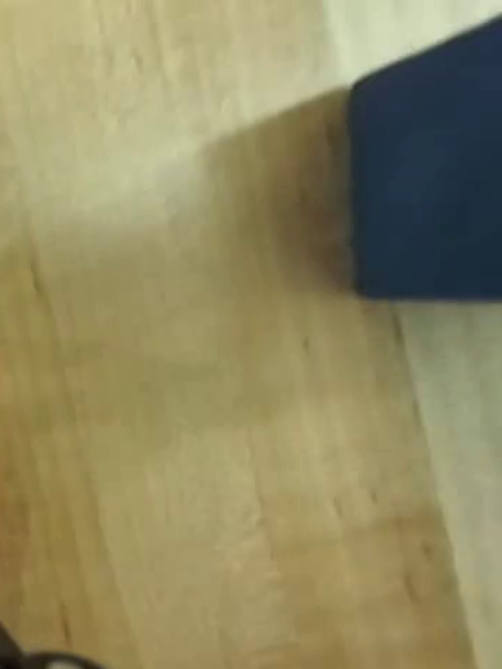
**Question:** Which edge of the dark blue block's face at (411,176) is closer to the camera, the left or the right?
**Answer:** Right

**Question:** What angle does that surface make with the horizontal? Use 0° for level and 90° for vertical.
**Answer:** 86°

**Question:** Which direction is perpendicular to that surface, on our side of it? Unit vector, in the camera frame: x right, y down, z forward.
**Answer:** (-0.93, 0.19, -0.32)

